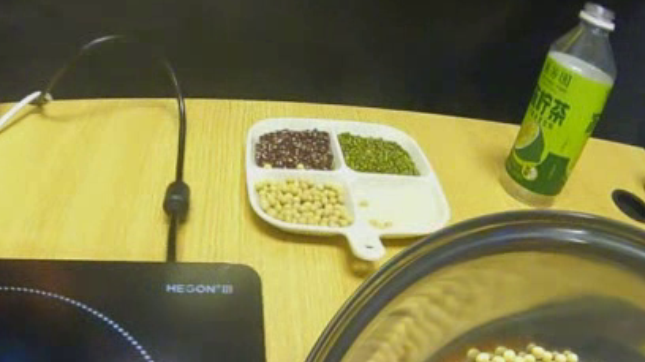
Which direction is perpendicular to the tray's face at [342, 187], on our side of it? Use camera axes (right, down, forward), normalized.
x=0.16, y=-0.79, z=-0.59
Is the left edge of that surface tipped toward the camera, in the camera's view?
Yes.
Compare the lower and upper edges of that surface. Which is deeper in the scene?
The upper edge.
